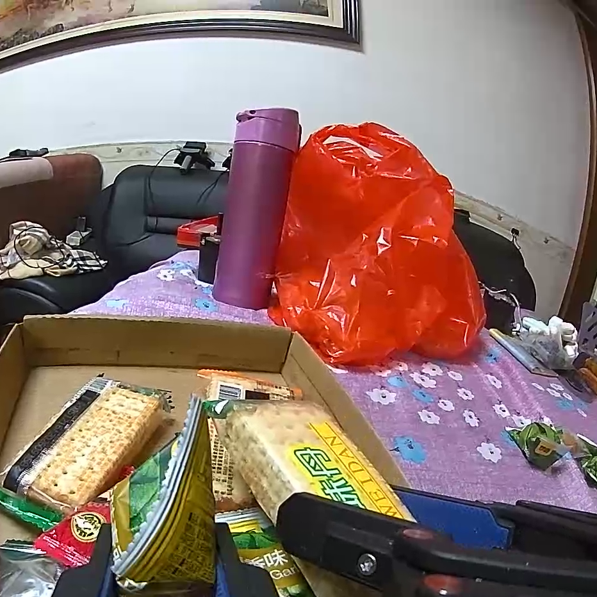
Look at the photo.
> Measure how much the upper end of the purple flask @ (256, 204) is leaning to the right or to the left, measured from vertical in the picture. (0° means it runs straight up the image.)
right by 10 degrees
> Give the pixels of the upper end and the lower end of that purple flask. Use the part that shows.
(272, 105) and (237, 306)
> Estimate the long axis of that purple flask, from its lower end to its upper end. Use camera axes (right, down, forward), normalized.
[0.25, -0.96, -0.16]
